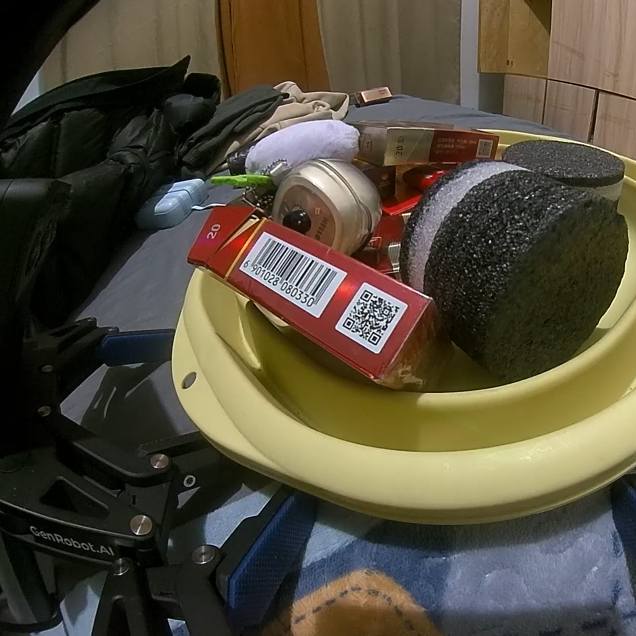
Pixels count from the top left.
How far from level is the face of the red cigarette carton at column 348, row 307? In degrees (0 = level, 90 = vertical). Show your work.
Normal (right, down, forward): x=-0.37, y=-0.28, z=-0.89
Up: x=-0.36, y=-0.69, z=-0.63
Result: 28 degrees

